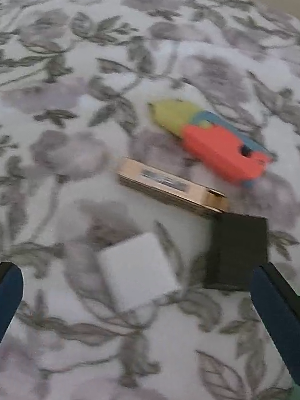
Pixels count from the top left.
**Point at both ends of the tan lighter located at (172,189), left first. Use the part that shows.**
(118,168) and (226,210)

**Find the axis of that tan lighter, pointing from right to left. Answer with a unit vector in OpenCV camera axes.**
x=-0.93, y=-0.37, z=0.05

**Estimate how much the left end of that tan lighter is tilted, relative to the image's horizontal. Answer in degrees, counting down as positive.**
-21

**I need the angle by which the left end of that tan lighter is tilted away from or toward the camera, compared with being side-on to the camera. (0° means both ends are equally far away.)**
0 degrees.

